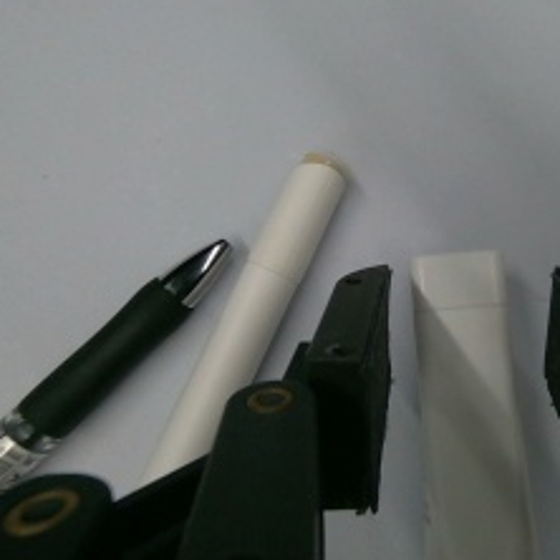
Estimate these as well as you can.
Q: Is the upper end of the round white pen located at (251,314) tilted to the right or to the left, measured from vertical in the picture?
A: Right.
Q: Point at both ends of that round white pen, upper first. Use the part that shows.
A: (335,160) and (158,489)
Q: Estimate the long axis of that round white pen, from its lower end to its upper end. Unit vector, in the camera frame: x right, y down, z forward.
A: [0.46, -0.89, 0.07]
